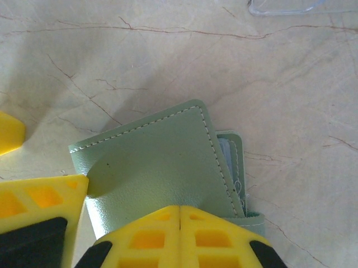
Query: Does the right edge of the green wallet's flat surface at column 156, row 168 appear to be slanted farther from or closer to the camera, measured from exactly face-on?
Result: closer to the camera
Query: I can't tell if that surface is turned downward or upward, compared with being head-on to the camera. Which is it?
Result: downward
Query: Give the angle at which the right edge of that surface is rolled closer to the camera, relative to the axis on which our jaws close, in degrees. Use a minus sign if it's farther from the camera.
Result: 5
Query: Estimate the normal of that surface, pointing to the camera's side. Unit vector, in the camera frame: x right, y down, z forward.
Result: x=-0.08, y=0.08, z=-0.99
